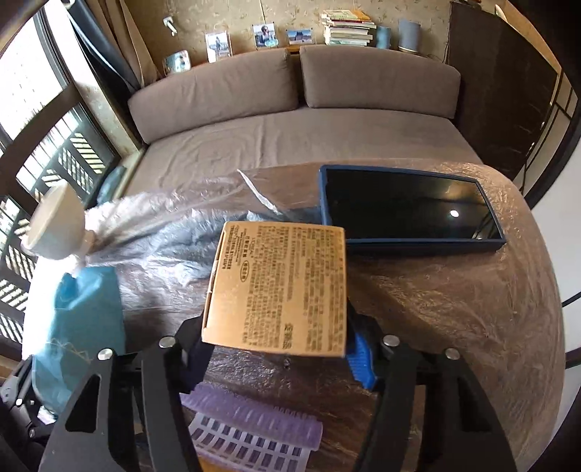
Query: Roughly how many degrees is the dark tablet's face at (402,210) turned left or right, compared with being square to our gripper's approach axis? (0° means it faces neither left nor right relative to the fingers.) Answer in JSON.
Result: {"direction": "left", "degrees": 7}
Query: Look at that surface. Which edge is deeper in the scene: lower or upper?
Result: Upper.
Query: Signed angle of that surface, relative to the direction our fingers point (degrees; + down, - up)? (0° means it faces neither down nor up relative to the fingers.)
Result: -42
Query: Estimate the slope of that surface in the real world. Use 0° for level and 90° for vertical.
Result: 1°.
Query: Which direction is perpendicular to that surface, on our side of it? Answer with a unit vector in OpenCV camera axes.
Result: [-0.05, -0.50, -0.86]
